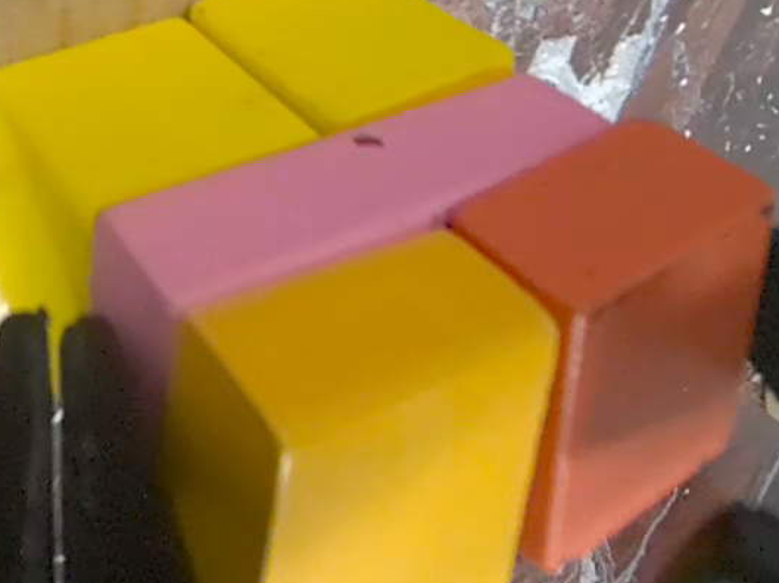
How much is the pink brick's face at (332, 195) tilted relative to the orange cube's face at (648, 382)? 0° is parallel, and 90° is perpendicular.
90°
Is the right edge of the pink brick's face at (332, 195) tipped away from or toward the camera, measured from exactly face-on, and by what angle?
Away by 9°
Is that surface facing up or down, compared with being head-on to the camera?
Up
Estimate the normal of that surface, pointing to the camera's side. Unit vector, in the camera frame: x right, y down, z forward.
x=0.12, y=-0.77, z=-0.62
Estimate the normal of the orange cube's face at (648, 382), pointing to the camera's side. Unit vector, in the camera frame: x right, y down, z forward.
x=0.67, y=0.52, z=-0.53
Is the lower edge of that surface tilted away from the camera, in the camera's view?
Yep
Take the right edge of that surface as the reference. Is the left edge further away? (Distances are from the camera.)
Nope
